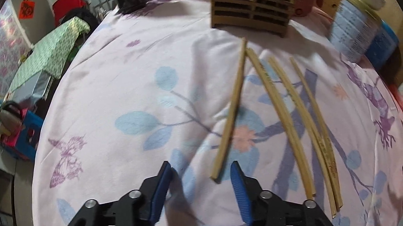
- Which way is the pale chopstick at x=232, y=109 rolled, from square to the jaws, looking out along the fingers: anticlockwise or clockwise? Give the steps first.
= Ends: upper x=246, y=38; lower x=215, y=180
Axis, lower to upper (right, down, forward): x=0.28, y=-0.82, z=0.50
Fingers: x=-0.01, y=-0.18, z=0.98
Result: Clockwise.
